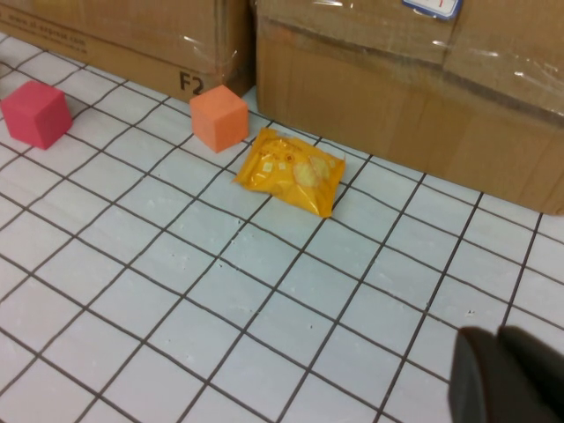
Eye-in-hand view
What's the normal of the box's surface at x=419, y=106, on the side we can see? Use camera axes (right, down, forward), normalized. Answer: x=-0.43, y=0.71, z=-0.55
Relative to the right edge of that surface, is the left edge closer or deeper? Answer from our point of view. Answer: Deeper
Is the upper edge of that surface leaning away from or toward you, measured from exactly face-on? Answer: Toward
